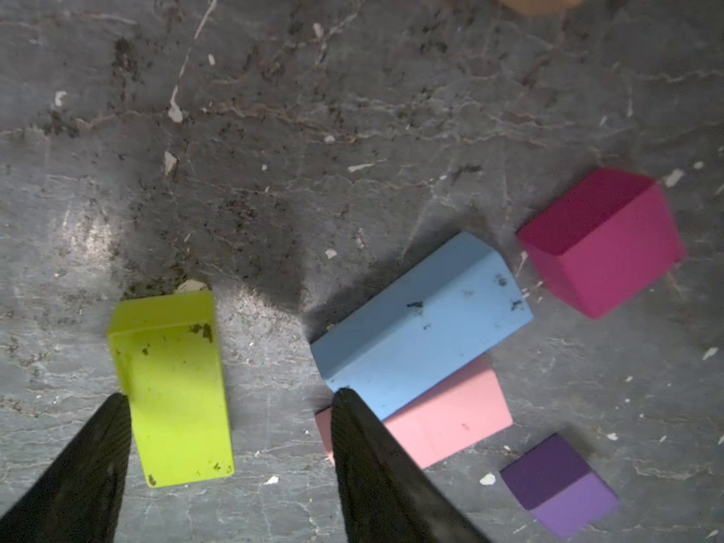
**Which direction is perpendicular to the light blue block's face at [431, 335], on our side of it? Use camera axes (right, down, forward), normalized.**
x=0.39, y=0.48, z=-0.79

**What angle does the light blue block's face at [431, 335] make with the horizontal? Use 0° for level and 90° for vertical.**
0 deg.

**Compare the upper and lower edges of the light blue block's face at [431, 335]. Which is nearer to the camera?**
The upper edge.

